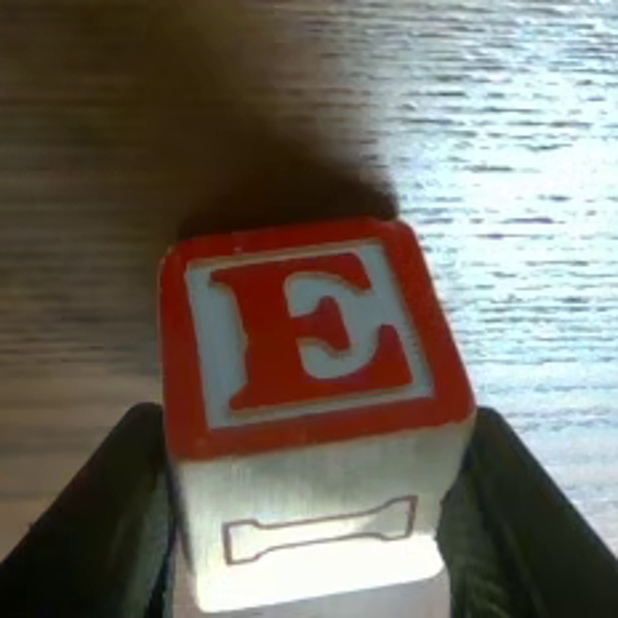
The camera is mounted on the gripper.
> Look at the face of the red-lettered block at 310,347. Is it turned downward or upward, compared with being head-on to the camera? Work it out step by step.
Normal (right, down, forward): [0.05, -0.55, -0.83]
Result: Up
